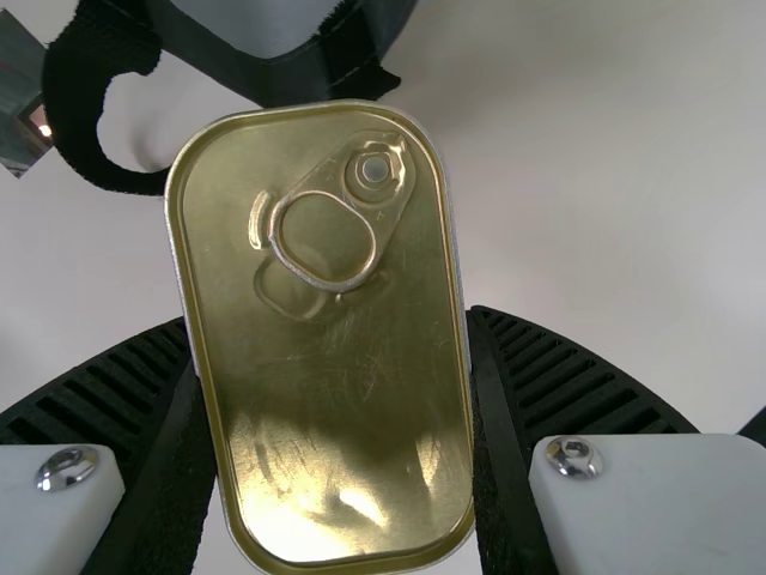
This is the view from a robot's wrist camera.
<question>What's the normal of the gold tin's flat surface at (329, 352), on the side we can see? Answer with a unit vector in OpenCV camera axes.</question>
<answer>x=0.05, y=0.04, z=-1.00</answer>
